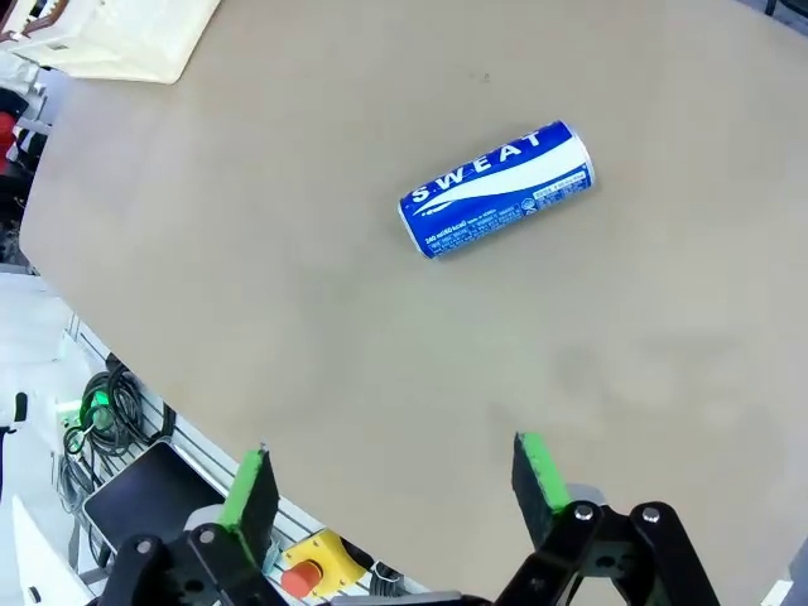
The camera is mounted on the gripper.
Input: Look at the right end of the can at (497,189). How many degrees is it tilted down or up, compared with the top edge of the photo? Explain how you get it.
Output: Ends: right (585,146); left (409,235)
Result: Up by 27 degrees
